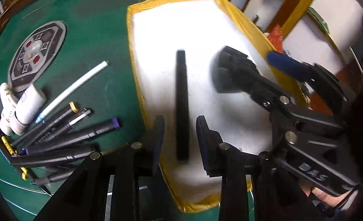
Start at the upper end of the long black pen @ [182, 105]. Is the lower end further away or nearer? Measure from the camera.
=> nearer
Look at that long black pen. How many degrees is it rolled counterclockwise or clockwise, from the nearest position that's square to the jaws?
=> counterclockwise by 2 deg
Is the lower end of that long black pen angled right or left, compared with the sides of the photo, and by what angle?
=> right by 2 deg
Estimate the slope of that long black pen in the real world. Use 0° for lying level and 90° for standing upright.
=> 2 deg
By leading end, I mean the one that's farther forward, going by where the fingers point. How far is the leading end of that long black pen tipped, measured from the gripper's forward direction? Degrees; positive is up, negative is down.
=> 47
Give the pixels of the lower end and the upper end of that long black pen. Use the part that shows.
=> [183, 161] and [180, 49]
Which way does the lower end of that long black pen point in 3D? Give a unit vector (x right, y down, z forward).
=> x=0.03, y=0.96, z=-0.28
